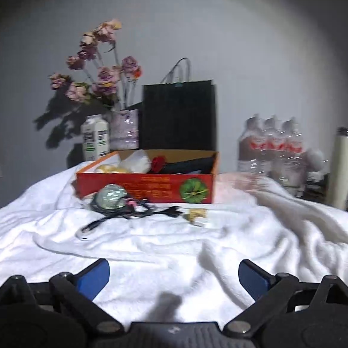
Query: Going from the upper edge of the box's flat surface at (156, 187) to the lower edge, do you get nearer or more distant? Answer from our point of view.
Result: more distant
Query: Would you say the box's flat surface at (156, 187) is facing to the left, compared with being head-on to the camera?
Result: yep
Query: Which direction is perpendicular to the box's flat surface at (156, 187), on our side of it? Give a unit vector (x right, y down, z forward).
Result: (-0.23, 0.33, -0.91)
